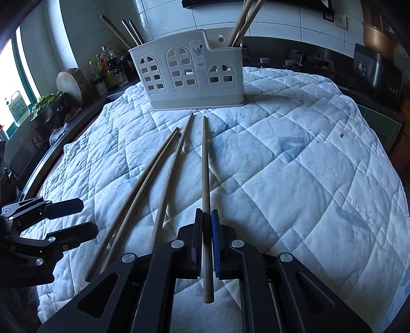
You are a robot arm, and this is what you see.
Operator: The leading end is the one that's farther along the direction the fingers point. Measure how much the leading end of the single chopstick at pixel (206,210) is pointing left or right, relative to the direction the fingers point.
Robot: 1° left
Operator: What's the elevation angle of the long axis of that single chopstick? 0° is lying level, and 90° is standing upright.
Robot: 3°
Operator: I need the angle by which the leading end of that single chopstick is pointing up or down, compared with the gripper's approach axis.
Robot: 34° up
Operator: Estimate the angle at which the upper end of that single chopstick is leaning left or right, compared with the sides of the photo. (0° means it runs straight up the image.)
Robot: 2° left
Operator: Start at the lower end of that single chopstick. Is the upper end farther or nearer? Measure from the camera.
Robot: Farther
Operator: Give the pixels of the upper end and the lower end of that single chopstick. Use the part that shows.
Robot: (203,115) and (209,303)
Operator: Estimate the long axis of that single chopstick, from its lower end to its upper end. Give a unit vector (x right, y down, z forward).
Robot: x=-0.02, y=-0.71, z=0.70
